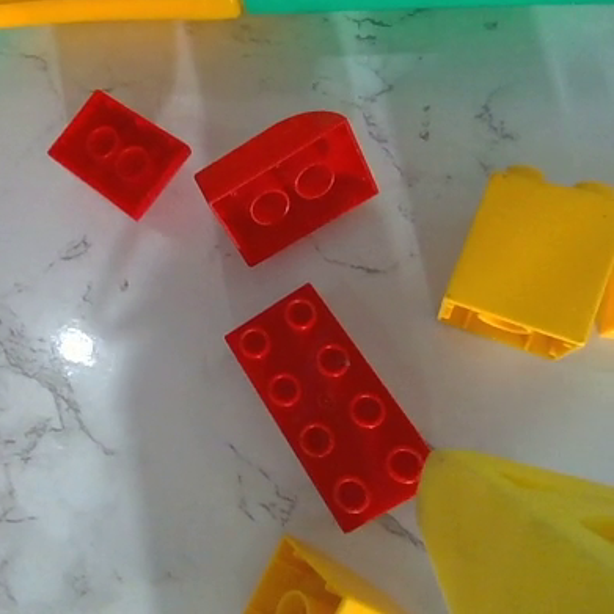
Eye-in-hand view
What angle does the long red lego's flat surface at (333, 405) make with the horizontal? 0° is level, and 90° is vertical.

2°

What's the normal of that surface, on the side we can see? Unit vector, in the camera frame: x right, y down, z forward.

[-0.11, -0.24, -0.97]

